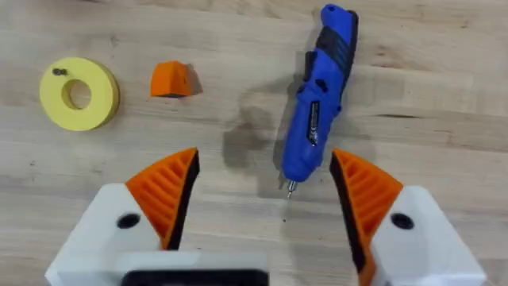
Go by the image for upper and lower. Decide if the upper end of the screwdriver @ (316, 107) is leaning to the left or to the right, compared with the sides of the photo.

right

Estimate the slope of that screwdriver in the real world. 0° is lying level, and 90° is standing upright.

3°

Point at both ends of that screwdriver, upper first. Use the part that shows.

(345, 7) and (289, 198)

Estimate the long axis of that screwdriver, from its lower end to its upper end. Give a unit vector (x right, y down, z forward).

x=0.27, y=-0.96, z=-0.09

